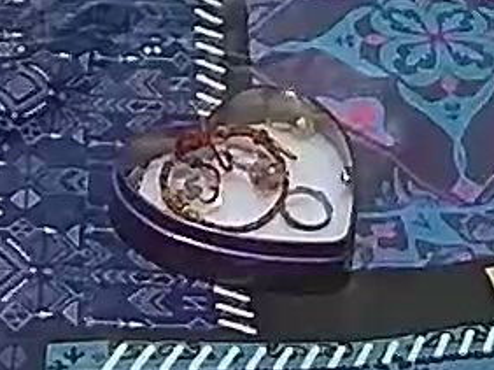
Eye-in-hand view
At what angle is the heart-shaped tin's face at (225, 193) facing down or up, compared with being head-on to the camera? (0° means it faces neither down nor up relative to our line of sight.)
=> up by 37°
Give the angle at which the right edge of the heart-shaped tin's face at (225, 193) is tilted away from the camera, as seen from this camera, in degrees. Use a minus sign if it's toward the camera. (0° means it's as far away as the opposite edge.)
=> 14
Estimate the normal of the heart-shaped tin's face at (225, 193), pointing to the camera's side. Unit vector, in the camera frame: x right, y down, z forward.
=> (0.21, -0.60, -0.77)
